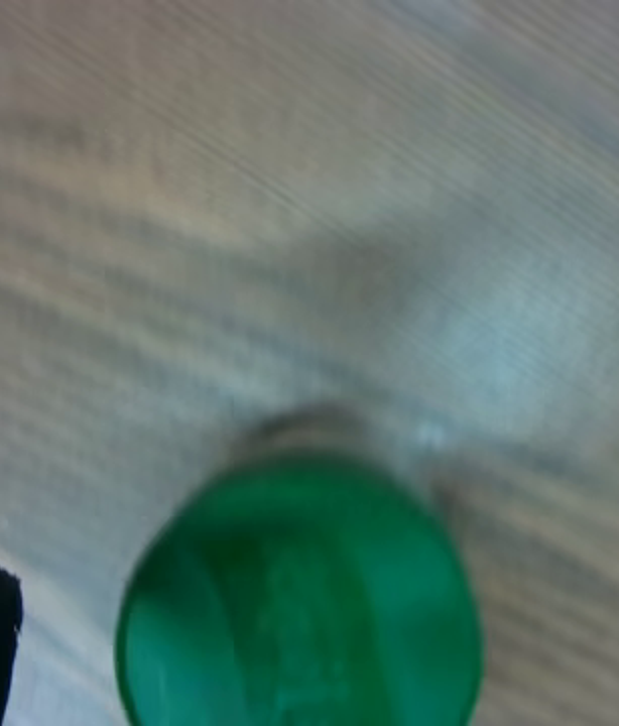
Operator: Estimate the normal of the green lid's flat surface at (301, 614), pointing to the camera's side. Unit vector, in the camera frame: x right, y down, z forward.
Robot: (-0.03, -0.01, -1.00)
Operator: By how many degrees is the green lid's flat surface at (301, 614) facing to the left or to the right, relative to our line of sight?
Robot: 2° left
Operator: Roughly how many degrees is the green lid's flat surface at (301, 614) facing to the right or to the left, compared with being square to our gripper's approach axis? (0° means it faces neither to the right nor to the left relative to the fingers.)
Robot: 3° right
